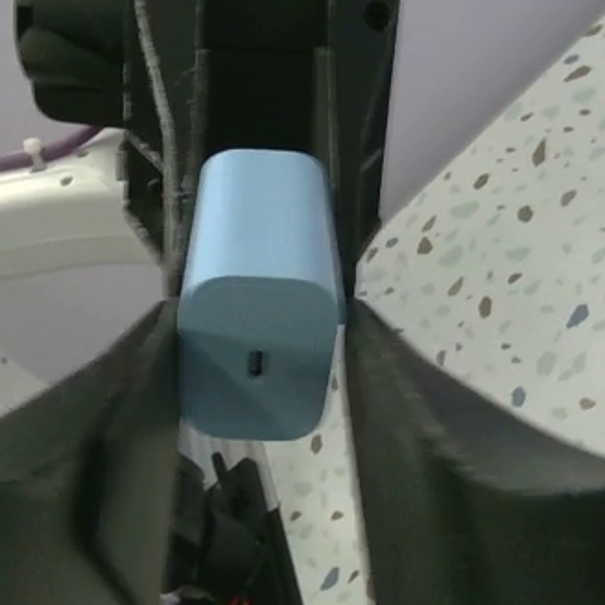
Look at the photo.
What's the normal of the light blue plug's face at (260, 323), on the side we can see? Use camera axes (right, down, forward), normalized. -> [0.03, 0.65, -0.76]
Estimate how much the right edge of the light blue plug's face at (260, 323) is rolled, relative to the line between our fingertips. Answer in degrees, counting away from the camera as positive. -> 0
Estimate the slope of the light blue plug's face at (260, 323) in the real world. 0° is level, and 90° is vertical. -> 86 degrees
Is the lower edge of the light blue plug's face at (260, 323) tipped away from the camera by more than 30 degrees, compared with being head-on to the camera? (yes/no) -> Yes
